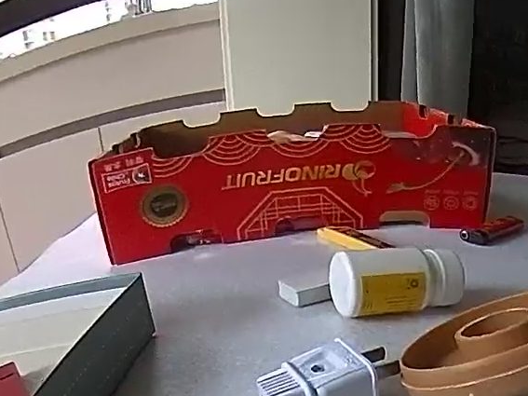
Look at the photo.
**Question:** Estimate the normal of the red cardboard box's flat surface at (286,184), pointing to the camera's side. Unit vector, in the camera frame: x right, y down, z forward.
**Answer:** (0.05, 0.25, -0.97)

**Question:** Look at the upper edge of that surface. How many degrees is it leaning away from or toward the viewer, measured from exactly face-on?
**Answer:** toward the viewer by 13°

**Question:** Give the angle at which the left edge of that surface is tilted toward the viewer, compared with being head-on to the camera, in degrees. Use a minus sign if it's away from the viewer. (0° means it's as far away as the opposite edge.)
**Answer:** 5

